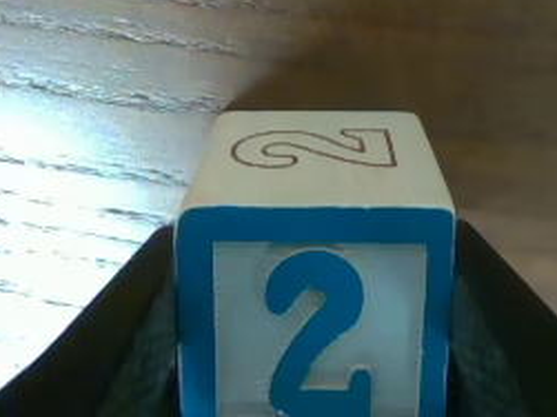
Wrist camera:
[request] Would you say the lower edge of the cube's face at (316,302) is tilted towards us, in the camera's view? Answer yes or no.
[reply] No
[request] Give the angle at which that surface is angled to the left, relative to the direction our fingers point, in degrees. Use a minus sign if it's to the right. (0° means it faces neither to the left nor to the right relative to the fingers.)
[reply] -2
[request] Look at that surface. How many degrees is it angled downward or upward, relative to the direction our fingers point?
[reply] Up by 19 degrees
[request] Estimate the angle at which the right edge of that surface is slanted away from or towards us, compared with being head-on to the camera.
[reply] Away by 3 degrees
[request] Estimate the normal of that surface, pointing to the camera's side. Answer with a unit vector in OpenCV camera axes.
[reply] [0.00, 0.36, -0.93]
